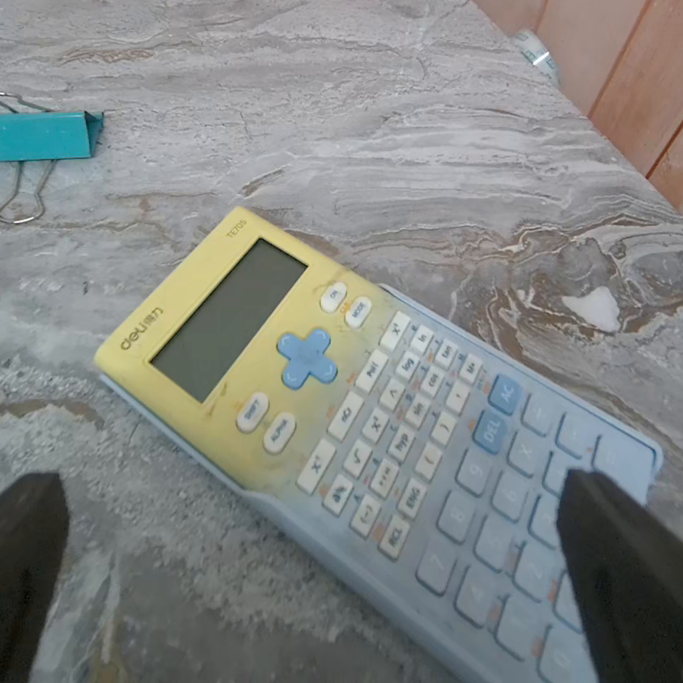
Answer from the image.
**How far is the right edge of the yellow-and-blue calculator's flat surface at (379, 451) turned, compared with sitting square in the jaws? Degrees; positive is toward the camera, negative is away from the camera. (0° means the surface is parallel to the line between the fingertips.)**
-1

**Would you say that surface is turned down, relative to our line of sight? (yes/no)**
No

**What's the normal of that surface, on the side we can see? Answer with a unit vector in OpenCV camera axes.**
(0.06, -0.49, -0.87)

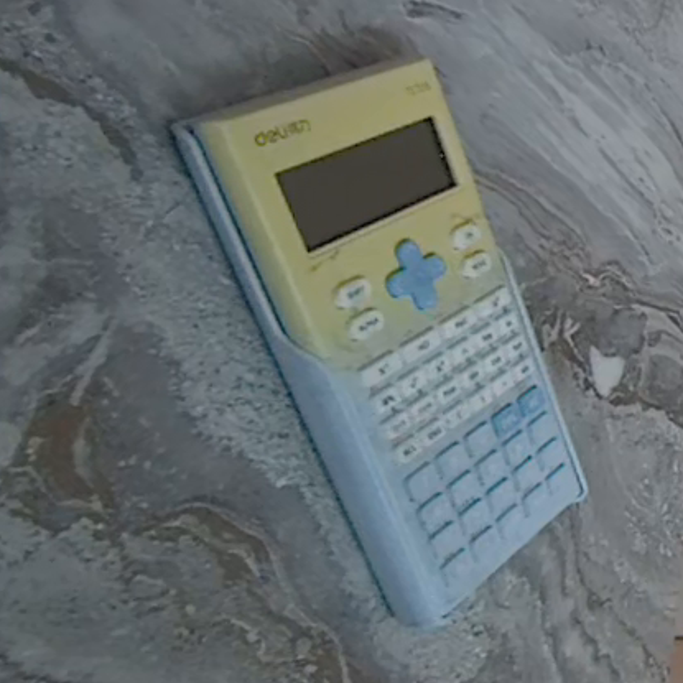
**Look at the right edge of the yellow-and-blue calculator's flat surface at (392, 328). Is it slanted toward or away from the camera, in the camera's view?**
Away from the camera

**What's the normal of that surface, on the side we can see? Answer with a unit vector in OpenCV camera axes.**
(0.74, 0.00, -0.67)

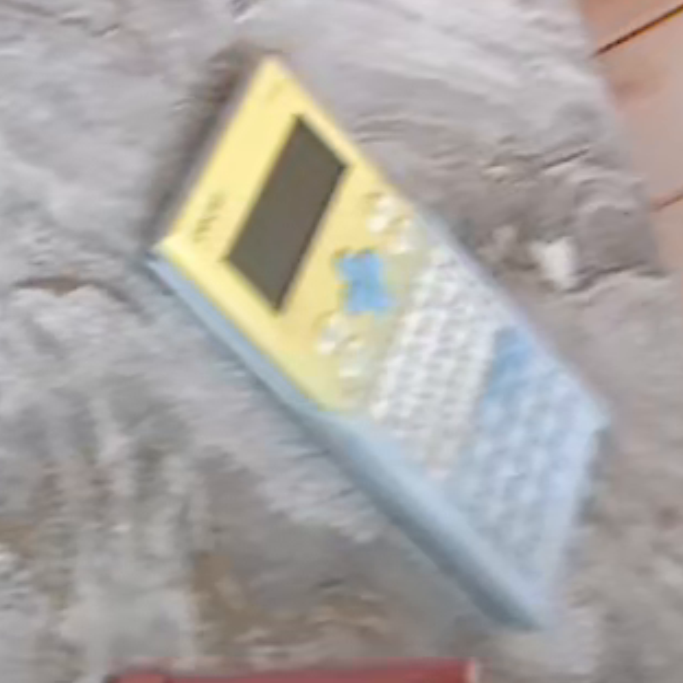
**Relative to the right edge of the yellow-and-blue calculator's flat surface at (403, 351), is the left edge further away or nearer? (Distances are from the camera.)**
Nearer

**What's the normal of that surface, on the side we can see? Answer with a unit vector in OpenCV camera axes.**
(0.67, -0.25, -0.69)

